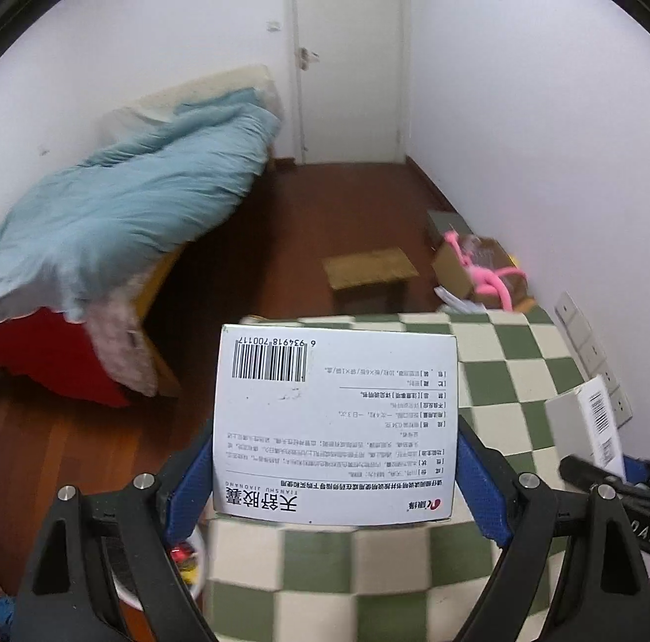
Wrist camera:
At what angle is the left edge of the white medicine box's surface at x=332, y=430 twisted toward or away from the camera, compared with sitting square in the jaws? 2 degrees toward
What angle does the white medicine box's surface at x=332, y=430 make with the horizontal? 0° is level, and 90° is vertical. 26 degrees
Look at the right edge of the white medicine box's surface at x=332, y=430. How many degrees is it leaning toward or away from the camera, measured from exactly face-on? 2 degrees away
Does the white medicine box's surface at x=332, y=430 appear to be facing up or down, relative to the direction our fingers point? up
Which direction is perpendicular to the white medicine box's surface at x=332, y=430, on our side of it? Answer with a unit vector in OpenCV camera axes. (0.02, -0.29, -0.96)
